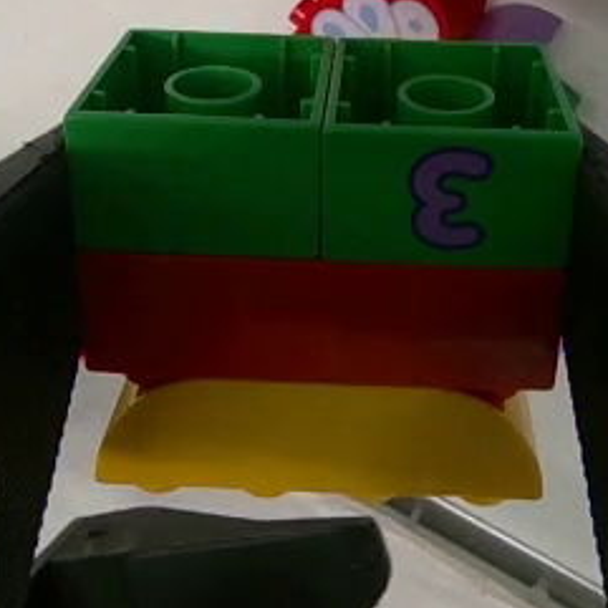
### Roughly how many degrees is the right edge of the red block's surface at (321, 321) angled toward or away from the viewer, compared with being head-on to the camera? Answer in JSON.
{"direction": "toward", "degrees": 6}

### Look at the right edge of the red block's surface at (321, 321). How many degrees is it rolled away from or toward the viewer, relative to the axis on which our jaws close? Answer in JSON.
{"direction": "toward", "degrees": 2}

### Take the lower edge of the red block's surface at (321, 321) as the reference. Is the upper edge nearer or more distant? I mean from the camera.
Nearer.

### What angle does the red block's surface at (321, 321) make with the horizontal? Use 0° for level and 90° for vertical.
25°.

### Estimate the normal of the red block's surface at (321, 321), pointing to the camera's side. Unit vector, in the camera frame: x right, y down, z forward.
(-0.09, 0.58, -0.81)

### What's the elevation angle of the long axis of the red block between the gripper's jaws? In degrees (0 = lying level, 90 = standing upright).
24°.

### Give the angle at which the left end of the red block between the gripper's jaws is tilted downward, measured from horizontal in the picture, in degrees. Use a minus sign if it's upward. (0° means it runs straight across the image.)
-1

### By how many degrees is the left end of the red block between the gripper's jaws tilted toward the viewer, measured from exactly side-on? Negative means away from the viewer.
-5

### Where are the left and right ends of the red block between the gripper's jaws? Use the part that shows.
(73, 319) and (561, 328)

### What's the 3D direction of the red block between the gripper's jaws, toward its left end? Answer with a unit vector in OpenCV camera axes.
(-1.00, -0.03, 0.10)

